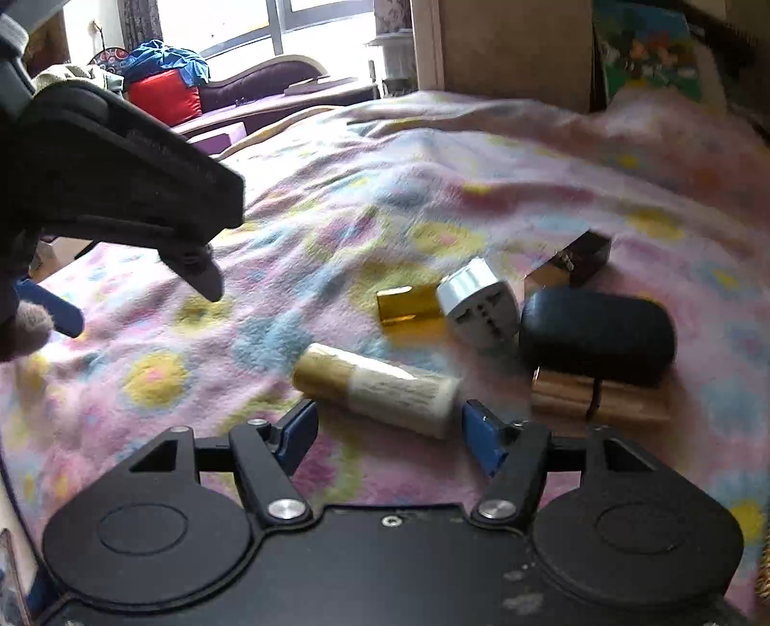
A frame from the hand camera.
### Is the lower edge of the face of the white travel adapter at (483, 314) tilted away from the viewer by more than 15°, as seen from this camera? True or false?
True

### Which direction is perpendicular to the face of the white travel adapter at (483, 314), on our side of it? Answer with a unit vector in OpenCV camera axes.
x=0.04, y=0.51, z=-0.86

